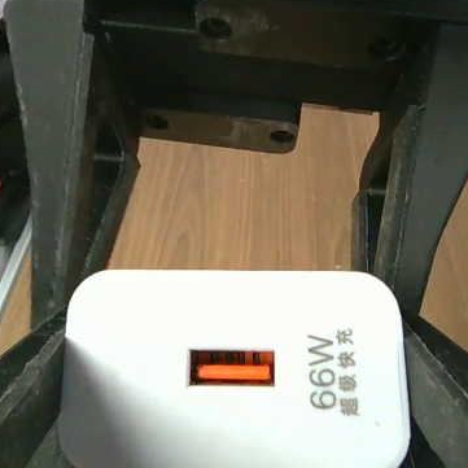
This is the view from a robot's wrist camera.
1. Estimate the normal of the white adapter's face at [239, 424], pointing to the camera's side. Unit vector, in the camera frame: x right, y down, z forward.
x=-0.04, y=-0.12, z=-0.99
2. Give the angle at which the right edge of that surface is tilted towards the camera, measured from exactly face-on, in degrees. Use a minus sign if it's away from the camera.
2
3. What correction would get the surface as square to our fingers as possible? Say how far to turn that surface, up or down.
Turn it down by 42 degrees.
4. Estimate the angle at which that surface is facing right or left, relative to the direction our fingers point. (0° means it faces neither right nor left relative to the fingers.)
Left by 3 degrees.
